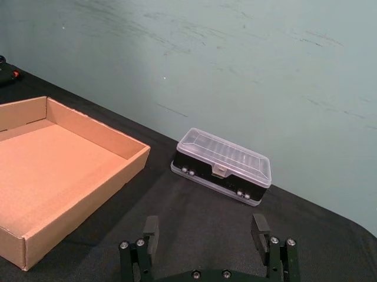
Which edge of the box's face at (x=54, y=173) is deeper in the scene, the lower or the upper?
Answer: Upper
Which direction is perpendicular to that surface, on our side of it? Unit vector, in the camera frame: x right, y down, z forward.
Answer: x=0.31, y=-0.85, z=-0.44
